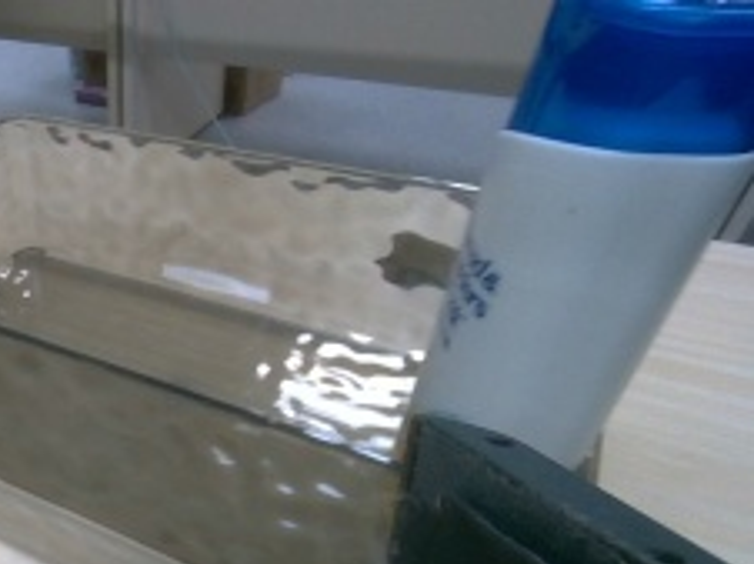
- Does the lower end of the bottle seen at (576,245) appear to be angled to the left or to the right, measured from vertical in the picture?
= Left.
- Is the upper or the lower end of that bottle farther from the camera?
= Lower.
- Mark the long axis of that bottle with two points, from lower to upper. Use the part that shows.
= (495,442) and (681,2)
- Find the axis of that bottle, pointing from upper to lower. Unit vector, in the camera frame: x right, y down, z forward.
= [-0.17, 0.88, 0.44]
